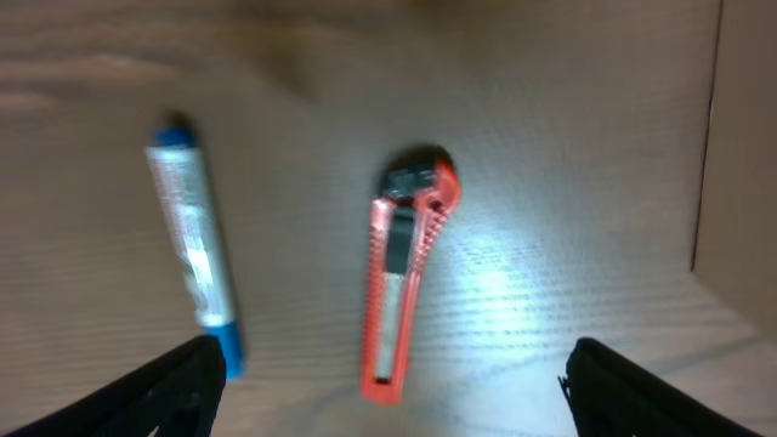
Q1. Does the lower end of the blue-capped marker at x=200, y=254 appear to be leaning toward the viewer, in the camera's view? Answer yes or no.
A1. no

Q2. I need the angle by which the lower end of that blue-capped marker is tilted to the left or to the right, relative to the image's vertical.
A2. 16° to the right

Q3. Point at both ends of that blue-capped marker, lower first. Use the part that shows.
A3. x=237, y=377 and x=164, y=128

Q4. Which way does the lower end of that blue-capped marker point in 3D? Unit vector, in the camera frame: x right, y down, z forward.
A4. [0.06, 0.91, 0.41]

